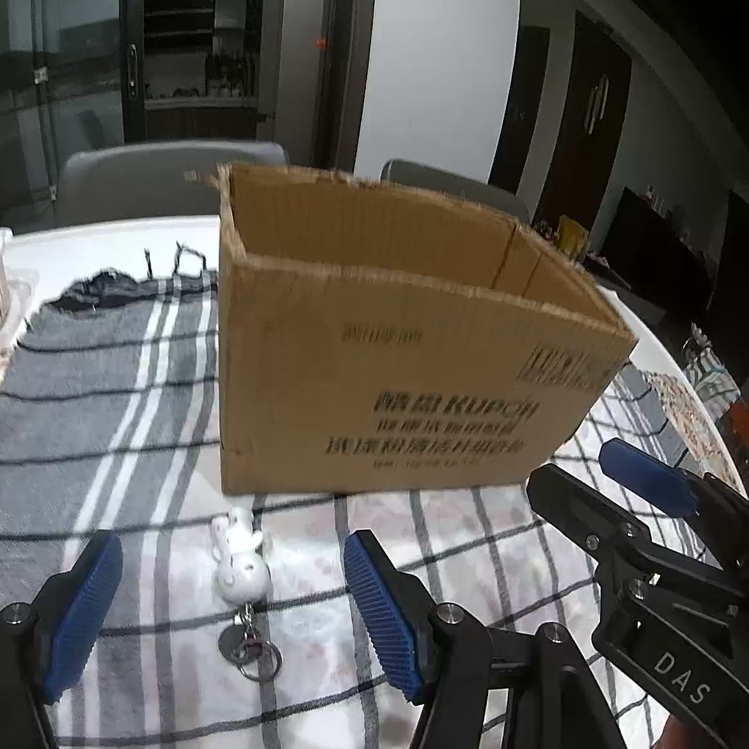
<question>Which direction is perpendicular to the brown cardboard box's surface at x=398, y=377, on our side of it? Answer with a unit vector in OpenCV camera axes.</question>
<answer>(0.24, 0.69, -0.68)</answer>
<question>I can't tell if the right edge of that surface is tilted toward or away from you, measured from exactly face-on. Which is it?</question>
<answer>Away from me</answer>
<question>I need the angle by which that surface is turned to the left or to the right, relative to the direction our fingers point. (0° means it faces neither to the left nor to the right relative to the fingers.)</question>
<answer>0 deg</answer>
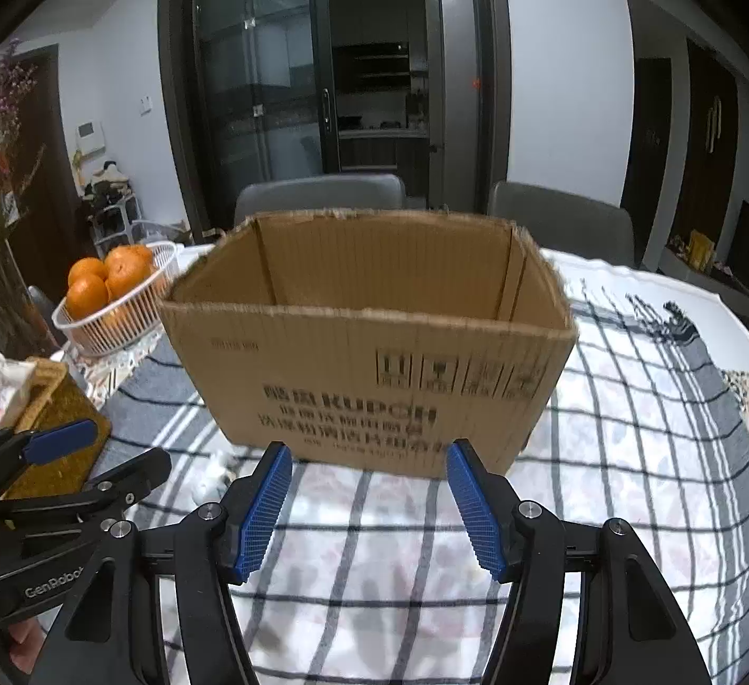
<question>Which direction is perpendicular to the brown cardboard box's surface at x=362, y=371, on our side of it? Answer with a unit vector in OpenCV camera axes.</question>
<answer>(-0.18, 0.65, -0.74)</answer>
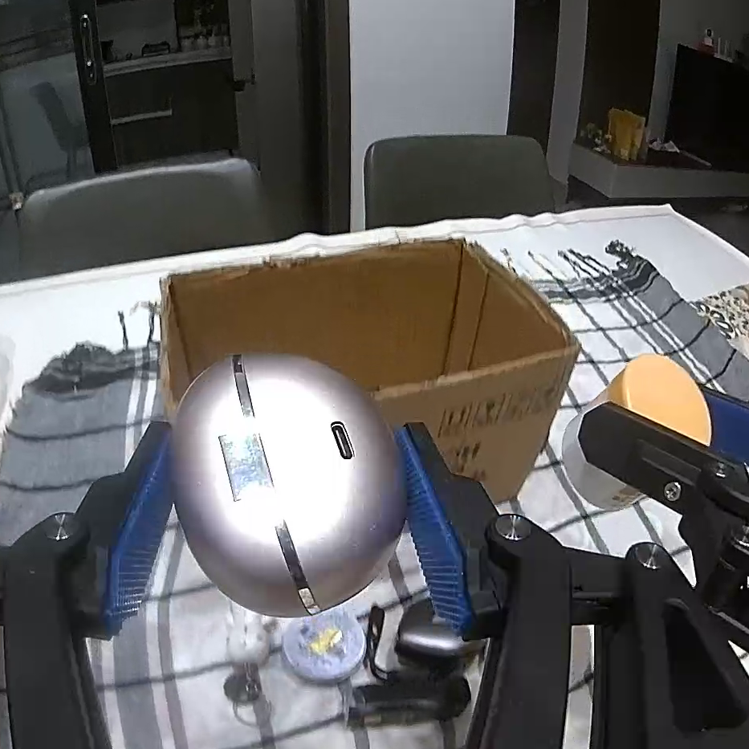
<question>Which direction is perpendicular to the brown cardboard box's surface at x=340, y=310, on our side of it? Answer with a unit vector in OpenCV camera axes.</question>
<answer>(0.30, 0.64, -0.70)</answer>
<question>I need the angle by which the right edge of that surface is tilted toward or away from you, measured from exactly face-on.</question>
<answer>Away from me by 18 deg</answer>
